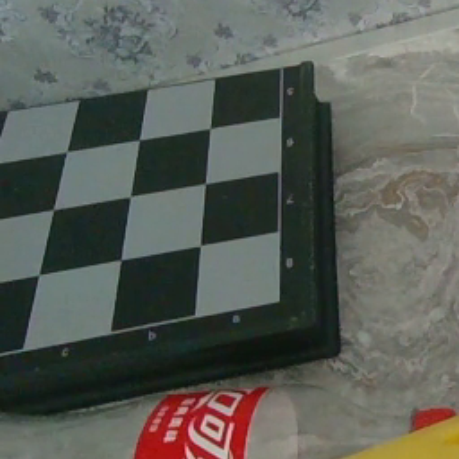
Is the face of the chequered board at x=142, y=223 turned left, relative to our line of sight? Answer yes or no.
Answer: Yes
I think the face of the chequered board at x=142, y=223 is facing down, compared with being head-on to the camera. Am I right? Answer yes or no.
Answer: No
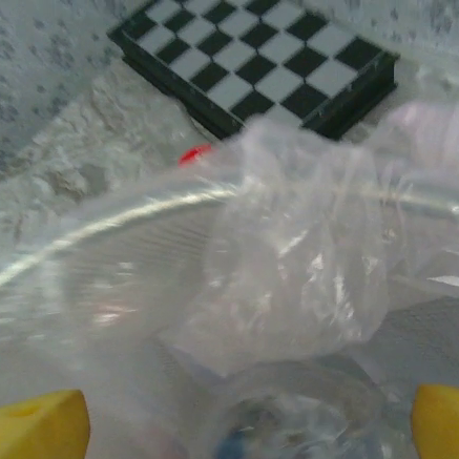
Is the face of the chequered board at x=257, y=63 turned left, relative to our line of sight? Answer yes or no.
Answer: Yes
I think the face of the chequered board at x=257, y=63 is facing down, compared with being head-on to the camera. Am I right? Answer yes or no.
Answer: No
